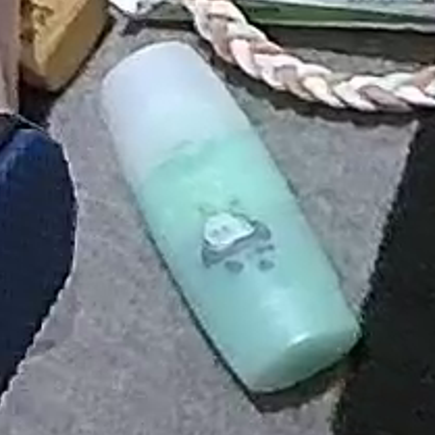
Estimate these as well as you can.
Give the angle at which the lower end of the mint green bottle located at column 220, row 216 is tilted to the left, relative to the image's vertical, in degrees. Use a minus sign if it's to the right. -29
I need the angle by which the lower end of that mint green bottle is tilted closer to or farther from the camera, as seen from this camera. Closer to the camera by 36°
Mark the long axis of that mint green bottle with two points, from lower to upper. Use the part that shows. column 313, row 377 and column 133, row 51
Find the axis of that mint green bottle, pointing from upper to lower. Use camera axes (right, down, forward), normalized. x=0.38, y=0.72, z=-0.58
